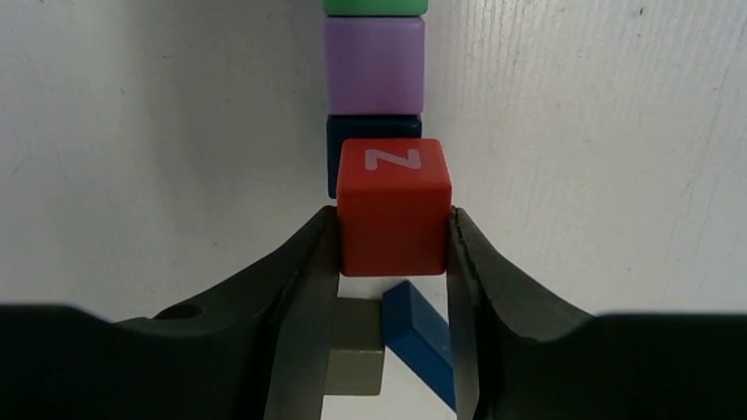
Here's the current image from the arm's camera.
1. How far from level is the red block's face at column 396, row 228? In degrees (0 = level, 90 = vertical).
5°
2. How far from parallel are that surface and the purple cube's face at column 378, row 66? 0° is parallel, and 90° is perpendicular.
4°
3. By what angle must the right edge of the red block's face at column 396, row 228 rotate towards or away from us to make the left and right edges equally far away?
Turn it towards us by 4°
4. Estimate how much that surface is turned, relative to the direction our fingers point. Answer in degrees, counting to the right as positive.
7
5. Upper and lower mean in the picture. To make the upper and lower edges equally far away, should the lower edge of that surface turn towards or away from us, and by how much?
Turn it towards us by 31°
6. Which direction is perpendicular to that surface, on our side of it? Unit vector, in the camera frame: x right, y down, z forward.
[0.02, 0.49, -0.87]
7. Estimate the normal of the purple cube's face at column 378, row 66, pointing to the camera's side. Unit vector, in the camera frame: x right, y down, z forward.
[-0.01, 0.54, -0.84]
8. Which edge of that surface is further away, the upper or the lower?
Lower
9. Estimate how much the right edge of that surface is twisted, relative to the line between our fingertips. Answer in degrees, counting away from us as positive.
4
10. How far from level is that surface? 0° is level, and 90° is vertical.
1°
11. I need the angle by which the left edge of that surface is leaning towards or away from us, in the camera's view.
0°
